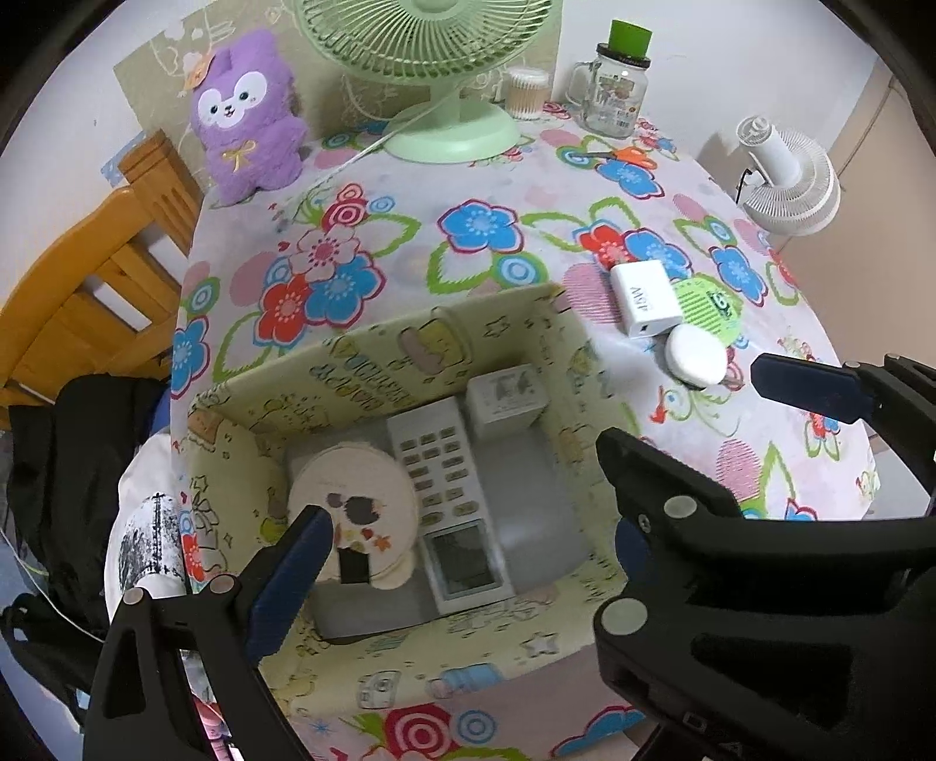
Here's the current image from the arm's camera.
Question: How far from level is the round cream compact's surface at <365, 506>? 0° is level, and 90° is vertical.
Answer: 1 degree.

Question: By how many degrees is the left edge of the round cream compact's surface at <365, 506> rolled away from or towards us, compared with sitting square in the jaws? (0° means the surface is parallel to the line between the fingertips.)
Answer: 2 degrees away from us.

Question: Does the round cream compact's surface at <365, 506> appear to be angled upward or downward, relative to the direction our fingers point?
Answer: Upward.

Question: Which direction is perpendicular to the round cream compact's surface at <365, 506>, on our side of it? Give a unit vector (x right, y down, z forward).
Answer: (-0.03, -0.39, -0.92)

